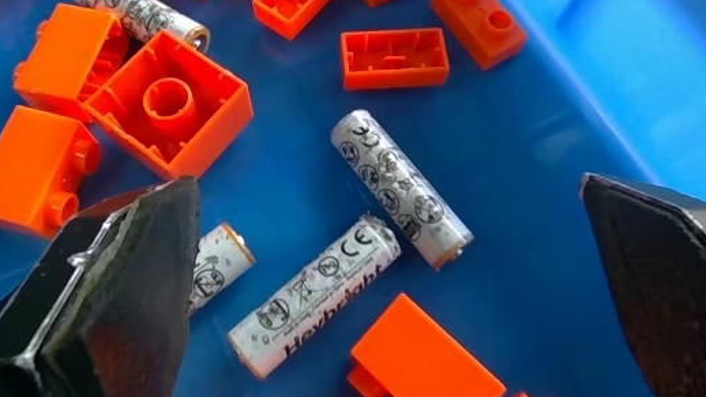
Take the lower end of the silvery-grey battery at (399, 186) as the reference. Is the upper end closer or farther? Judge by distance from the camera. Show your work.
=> Ends: upper (346, 116); lower (454, 259)
Axis, lower to upper (right, down, forward): x=-0.57, y=-0.80, z=0.19
Result: farther
